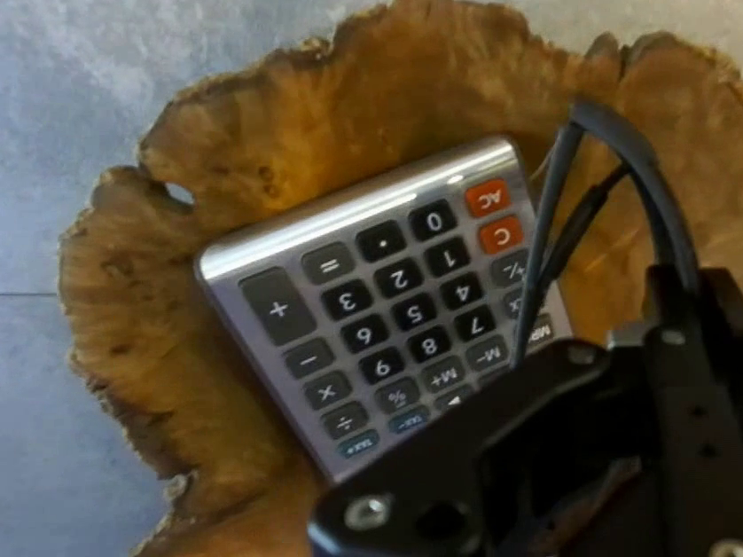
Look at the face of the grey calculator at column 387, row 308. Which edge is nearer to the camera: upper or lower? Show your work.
Normal (right, down, forward): (0.18, 0.42, -0.89)
Result: upper
